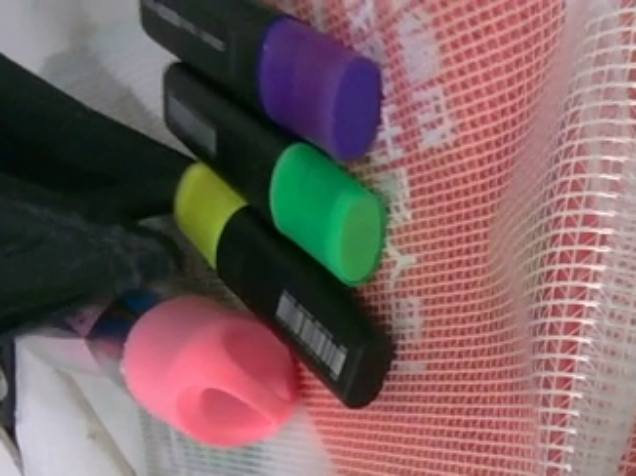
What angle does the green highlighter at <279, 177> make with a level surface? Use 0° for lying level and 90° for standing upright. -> 0°
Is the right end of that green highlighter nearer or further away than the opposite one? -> nearer
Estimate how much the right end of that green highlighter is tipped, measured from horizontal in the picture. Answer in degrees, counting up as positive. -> -38
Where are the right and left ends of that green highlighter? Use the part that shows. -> <384, 259> and <158, 82>
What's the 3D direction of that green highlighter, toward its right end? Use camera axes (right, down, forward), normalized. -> x=0.52, y=0.42, z=-0.75
